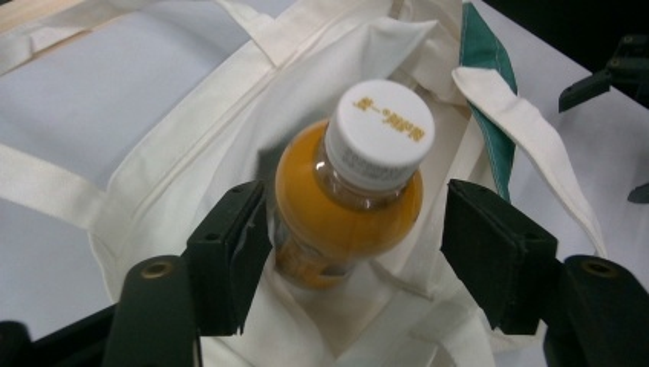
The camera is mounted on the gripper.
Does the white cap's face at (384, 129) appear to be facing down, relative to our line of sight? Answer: No.
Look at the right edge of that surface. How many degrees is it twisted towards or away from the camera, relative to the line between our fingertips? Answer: Away by 7°.
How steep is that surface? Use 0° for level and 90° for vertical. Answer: 3°.
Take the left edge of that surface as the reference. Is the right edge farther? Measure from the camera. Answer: Yes.
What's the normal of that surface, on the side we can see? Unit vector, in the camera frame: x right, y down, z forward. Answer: [0.13, -0.36, -0.92]
